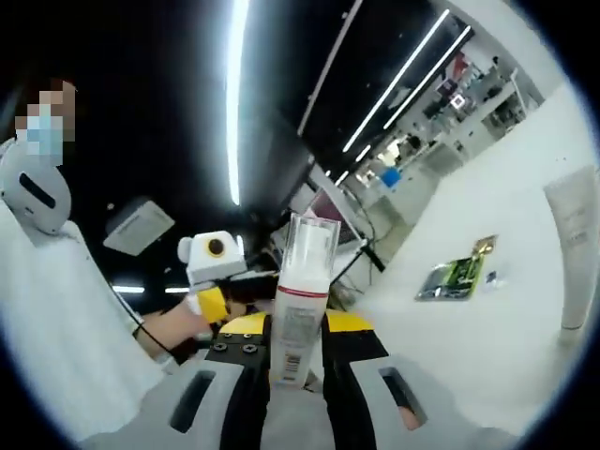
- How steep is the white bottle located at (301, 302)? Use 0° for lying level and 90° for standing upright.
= 42 degrees
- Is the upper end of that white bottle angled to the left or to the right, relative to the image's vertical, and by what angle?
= 10 degrees to the right
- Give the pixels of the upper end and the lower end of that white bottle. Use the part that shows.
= (314, 217) and (285, 385)
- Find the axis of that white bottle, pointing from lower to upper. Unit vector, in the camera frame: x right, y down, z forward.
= (0.15, -0.99, 0.04)
